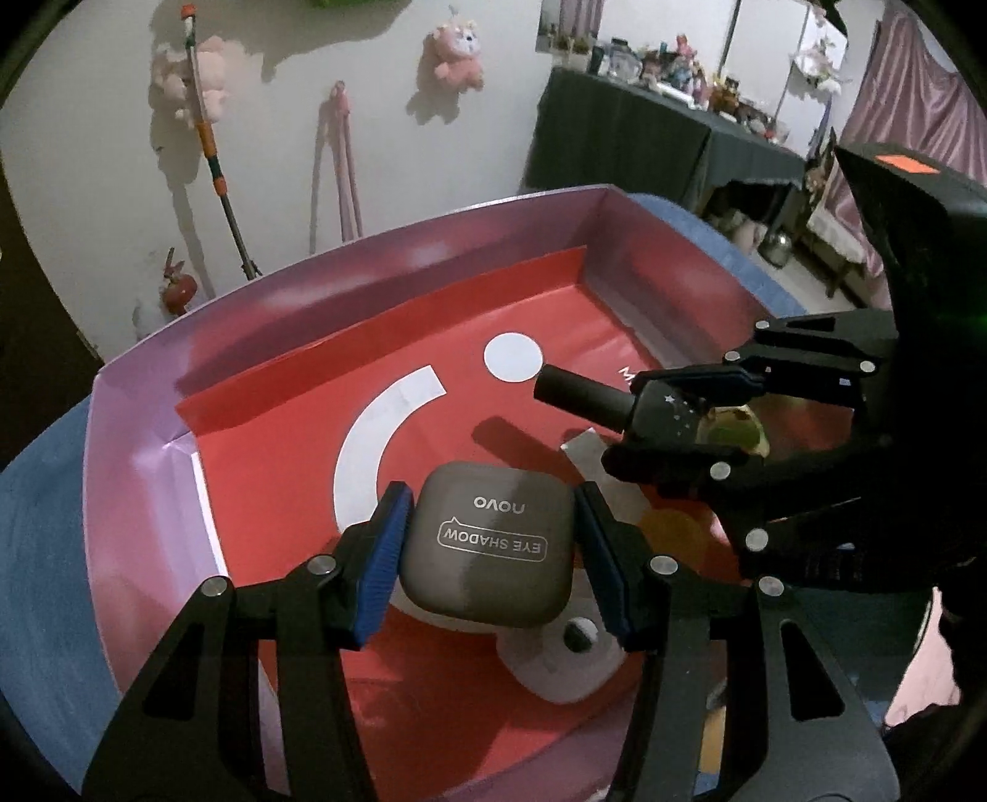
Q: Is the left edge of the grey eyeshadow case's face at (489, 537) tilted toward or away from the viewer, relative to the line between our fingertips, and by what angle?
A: 2 degrees toward.
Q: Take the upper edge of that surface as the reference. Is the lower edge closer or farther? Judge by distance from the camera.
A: Closer.
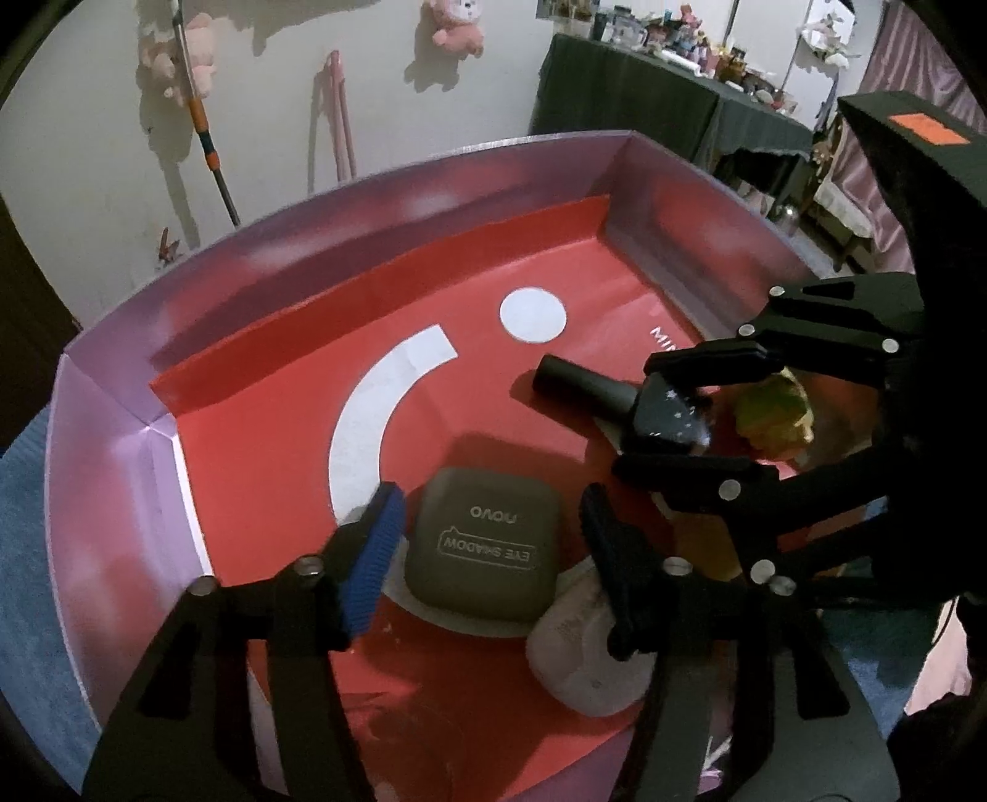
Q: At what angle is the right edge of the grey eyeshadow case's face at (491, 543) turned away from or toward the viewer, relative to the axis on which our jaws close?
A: 3 degrees away.
